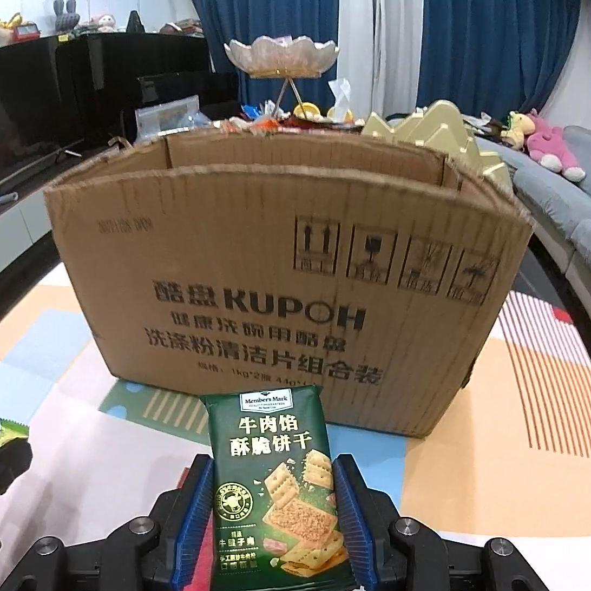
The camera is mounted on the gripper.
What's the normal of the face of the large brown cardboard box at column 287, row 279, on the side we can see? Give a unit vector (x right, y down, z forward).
(-0.20, 0.57, -0.80)
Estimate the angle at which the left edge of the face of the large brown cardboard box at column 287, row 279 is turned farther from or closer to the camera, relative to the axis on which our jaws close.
Farther by 14 degrees.
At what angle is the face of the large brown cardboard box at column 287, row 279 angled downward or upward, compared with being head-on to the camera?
Down by 33 degrees.
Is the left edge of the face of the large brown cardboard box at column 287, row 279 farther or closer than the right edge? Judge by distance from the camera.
Farther.
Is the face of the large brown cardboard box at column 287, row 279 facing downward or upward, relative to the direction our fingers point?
Down.
